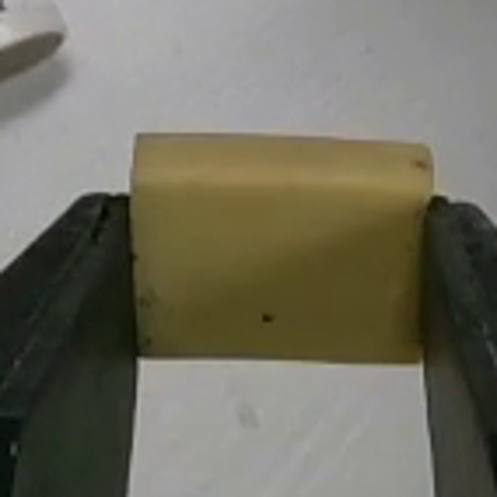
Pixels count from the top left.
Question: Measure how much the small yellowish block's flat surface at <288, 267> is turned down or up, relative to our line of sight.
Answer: 25 deg down

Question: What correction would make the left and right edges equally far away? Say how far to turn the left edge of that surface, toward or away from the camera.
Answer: turn it 3 deg away from the camera

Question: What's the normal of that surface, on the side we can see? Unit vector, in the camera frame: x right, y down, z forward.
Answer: x=0.03, y=0.40, z=-0.92

